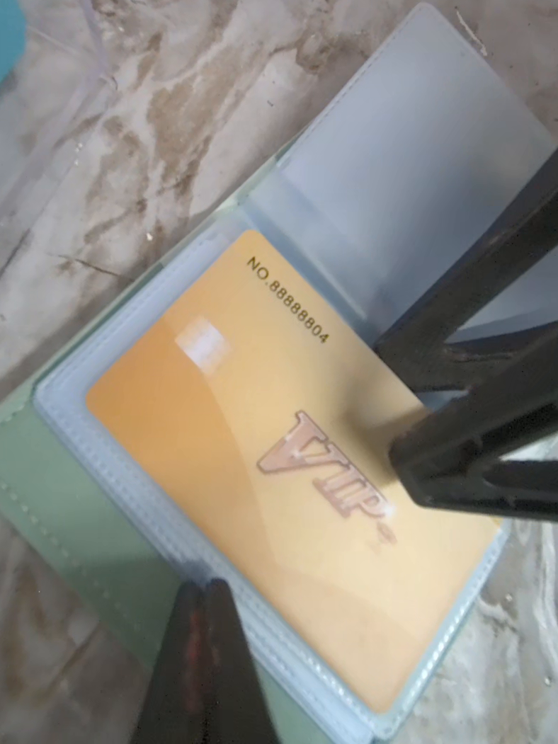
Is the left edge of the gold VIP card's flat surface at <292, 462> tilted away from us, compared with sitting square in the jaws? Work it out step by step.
Normal (right, down, forward): (0.33, -0.15, -0.93)
Line between the fingertips: (0.99, -0.01, 0.17)
Result: No.
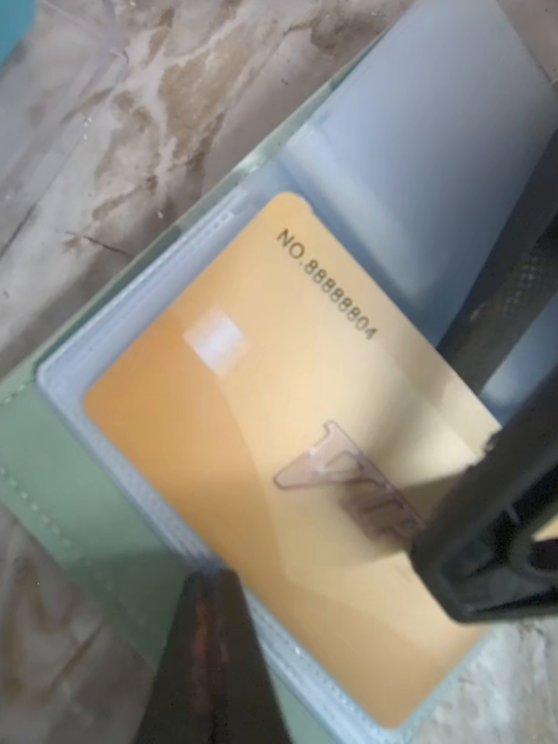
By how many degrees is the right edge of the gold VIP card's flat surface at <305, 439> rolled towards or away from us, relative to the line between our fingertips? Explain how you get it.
Normal (right, down, forward): (0.15, 0.12, -0.98)
Line between the fingertips: (0.99, -0.01, 0.15)
Result: 0°.
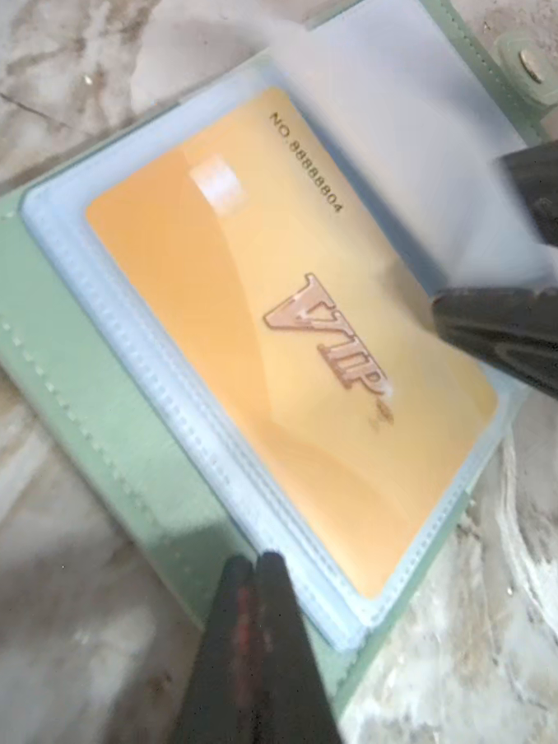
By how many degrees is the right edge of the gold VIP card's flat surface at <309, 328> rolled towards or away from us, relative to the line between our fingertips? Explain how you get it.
Normal (right, down, forward): (0.46, -0.15, -0.88)
Line between the fingertips: (1.00, -0.01, 0.06)
Result: Away by 24°.
